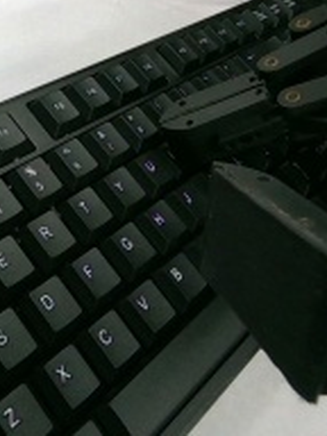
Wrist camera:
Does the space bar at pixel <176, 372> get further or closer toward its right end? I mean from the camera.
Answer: further
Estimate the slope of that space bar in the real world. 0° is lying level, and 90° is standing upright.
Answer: 1°
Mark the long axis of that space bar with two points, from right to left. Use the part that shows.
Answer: <236, 315> and <115, 430>
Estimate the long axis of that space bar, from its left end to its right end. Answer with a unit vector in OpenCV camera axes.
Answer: [0.61, -0.42, 0.68]
